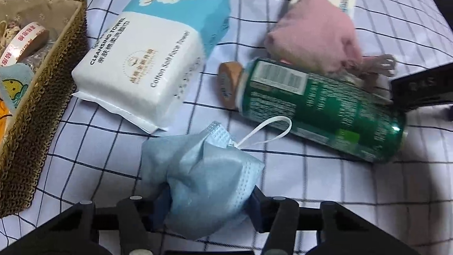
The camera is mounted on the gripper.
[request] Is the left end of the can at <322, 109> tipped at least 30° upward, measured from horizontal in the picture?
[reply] No
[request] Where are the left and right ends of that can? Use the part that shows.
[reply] <238, 80> and <401, 145>
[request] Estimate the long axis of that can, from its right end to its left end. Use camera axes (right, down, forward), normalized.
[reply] [-0.90, -0.35, 0.27]
